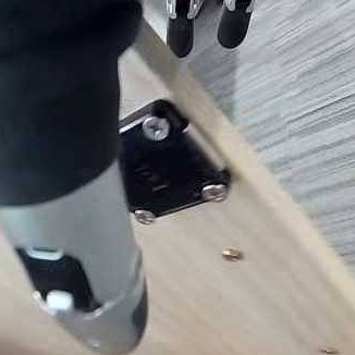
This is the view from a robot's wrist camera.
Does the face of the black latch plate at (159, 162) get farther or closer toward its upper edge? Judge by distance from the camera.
Closer.
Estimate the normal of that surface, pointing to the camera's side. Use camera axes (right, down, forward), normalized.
(0.03, 0.60, -0.80)
